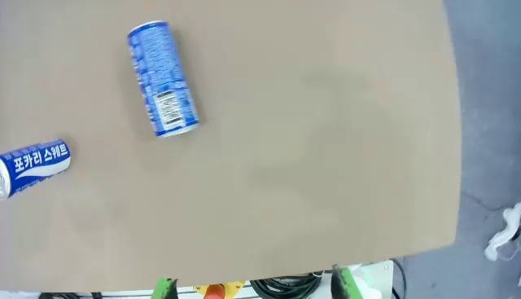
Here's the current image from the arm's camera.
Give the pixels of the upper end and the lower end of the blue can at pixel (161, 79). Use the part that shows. (146, 23) and (177, 134)
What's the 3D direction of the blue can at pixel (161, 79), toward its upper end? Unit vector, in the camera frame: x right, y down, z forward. x=-0.26, y=-0.96, z=-0.13
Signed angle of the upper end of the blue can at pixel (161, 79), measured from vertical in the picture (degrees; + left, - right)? 15
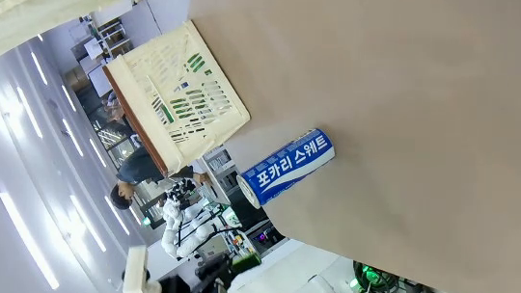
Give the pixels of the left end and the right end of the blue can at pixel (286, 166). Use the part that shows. (244, 194) and (329, 139)
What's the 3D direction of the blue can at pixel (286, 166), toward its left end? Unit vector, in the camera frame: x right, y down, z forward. x=-0.82, y=0.51, z=-0.26
